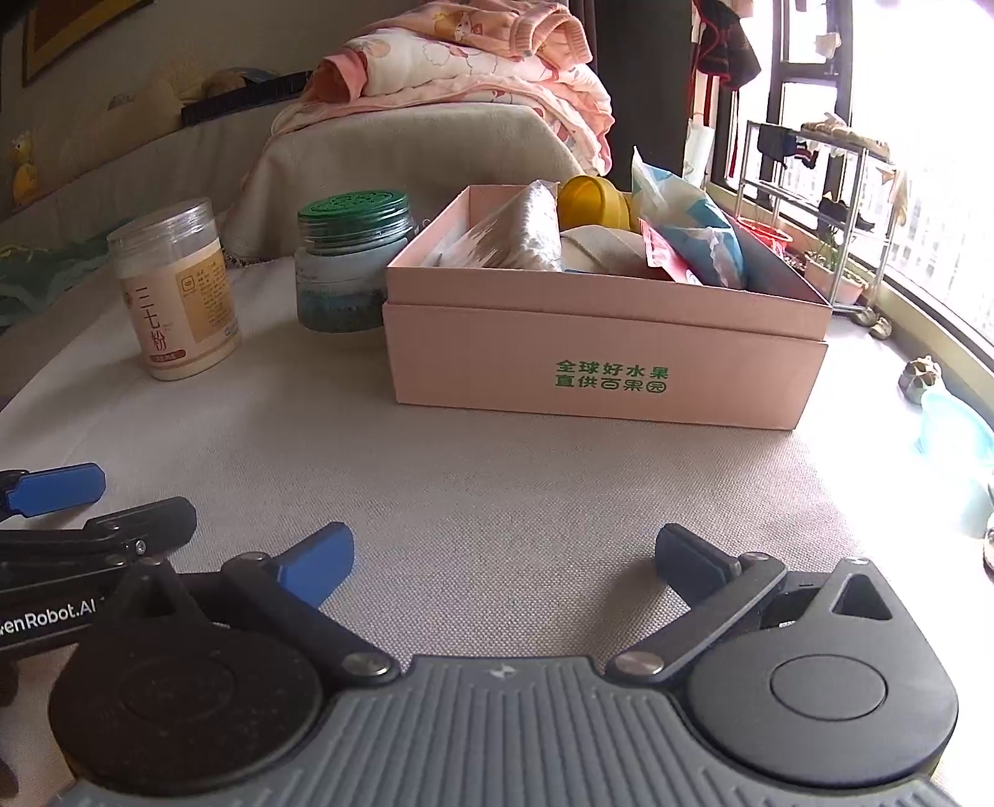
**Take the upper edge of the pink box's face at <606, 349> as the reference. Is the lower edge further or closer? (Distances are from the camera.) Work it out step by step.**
Normal (right, down, forward): [-0.16, 0.55, -0.82]
Result: Further

